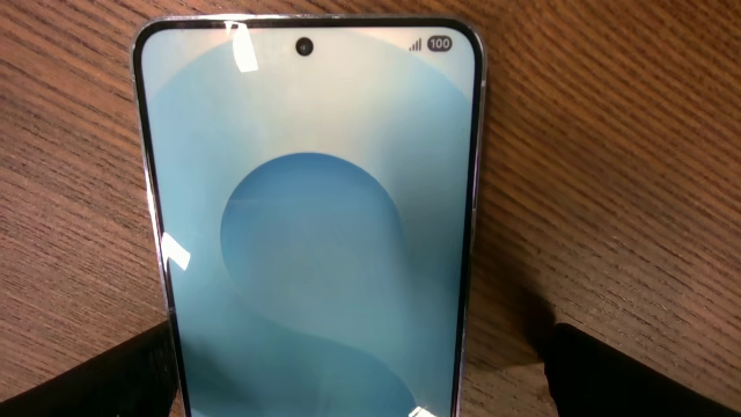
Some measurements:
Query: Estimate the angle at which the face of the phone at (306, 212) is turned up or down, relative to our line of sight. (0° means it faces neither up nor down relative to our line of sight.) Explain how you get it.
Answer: Normal (right, down, forward): x=0.00, y=0.20, z=-0.98
Result: 12 deg down
